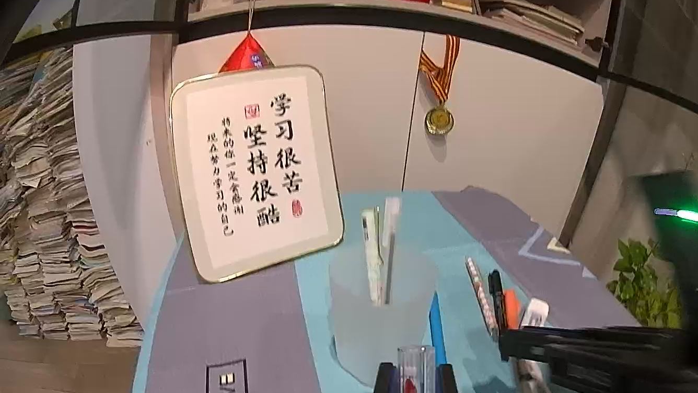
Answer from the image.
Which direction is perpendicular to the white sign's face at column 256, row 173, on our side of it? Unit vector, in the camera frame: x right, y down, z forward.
(0.41, -0.05, -0.91)

